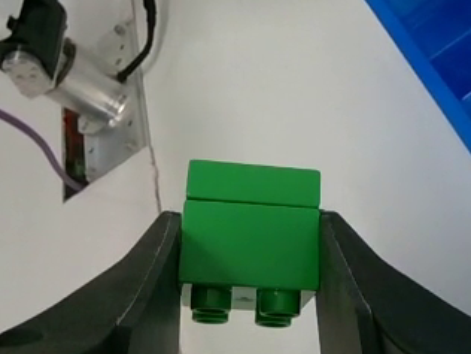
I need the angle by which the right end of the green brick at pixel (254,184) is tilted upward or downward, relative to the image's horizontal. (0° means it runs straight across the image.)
downward by 6 degrees
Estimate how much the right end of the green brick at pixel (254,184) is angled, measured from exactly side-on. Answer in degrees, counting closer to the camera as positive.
-3
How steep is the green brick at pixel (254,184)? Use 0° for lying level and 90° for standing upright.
40 degrees
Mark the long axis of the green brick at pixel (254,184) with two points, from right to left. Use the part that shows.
(320,191) and (187,178)
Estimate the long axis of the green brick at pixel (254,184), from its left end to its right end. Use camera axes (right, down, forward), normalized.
[1.00, 0.10, 0.01]
